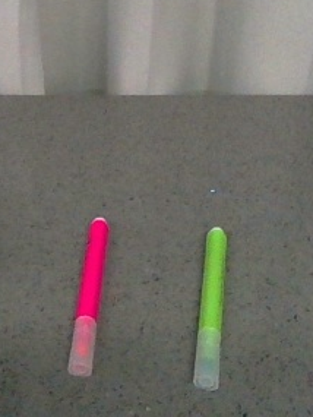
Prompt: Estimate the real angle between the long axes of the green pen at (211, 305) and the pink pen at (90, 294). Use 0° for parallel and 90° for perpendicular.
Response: 7°.

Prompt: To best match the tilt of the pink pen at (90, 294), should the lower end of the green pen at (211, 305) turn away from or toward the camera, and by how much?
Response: Turn it 2° away from the camera.

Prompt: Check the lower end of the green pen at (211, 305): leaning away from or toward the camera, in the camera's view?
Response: Toward.

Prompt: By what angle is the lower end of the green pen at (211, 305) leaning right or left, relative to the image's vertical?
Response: 4° left.

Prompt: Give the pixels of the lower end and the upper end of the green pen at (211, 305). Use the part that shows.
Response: (205, 389) and (217, 227)

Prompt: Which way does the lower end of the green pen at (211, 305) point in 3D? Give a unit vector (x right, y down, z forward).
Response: (-0.15, 0.67, -0.72)

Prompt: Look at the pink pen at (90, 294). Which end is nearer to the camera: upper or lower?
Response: Lower.

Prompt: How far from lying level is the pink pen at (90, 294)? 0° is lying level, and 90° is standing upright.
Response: 2°.

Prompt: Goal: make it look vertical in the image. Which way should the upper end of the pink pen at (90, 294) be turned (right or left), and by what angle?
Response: Turn it 8° left.

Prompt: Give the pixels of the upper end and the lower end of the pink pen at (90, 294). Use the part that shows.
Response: (101, 218) and (78, 376)

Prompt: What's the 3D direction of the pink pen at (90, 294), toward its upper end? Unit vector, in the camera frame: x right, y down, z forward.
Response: (0.03, -0.70, 0.71)

